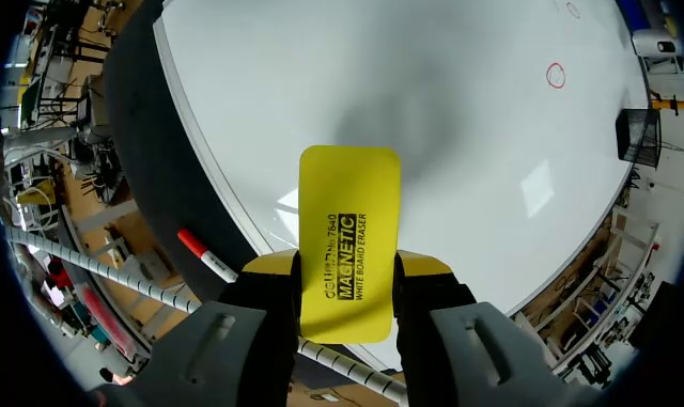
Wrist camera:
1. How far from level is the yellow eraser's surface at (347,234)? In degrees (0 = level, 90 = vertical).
17°
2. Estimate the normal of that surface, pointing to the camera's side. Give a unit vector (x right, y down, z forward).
x=-0.02, y=0.04, z=-1.00
